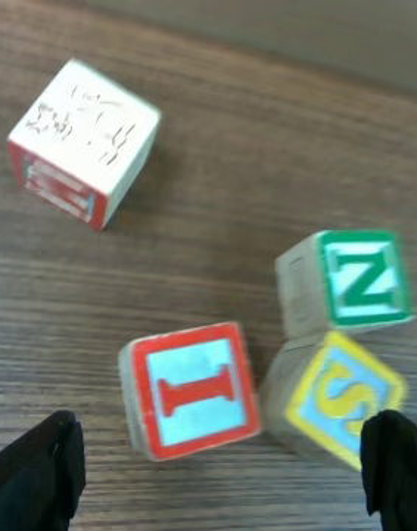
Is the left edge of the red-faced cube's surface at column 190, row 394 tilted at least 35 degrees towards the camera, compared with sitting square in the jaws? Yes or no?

no

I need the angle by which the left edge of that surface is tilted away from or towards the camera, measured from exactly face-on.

12 degrees towards the camera

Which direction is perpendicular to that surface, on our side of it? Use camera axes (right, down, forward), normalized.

(0.25, -0.28, -0.93)

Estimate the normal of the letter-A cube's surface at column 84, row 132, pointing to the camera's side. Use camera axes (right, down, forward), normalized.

(0.24, -0.24, -0.94)

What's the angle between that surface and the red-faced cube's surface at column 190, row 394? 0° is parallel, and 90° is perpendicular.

3 degrees

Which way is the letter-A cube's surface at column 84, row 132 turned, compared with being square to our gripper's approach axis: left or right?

right

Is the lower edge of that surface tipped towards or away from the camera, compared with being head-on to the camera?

towards the camera

